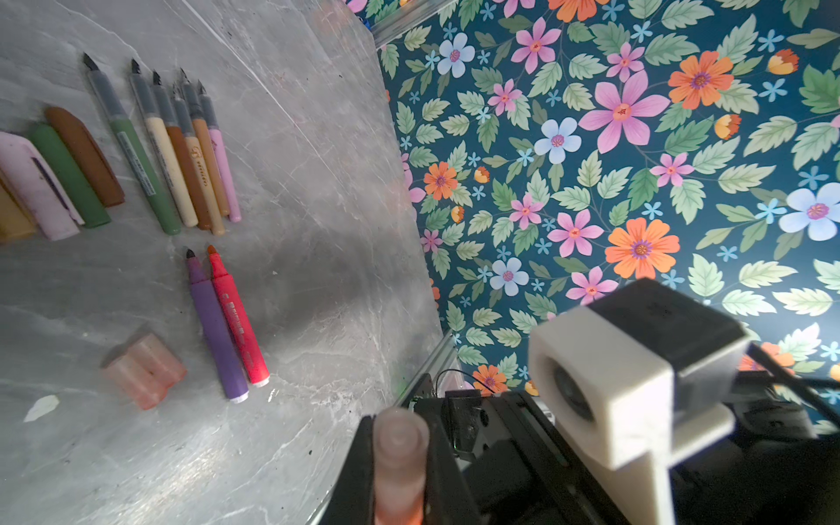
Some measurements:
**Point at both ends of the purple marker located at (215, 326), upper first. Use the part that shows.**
(188, 249) and (241, 401)

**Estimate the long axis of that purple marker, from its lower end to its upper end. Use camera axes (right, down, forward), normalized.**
x=-0.28, y=-0.96, z=-0.10

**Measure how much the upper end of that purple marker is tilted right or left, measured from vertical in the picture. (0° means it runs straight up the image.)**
left by 19°

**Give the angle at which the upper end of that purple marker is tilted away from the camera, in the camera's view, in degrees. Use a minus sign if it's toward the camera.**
-5

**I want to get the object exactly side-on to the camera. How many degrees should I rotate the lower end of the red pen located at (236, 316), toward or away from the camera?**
turn it toward the camera by 6°

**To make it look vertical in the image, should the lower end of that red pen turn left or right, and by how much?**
turn it left by 21°

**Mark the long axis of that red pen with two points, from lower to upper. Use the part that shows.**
(263, 385) and (208, 245)

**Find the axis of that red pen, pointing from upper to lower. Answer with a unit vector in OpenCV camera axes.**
x=0.30, y=0.94, z=0.14

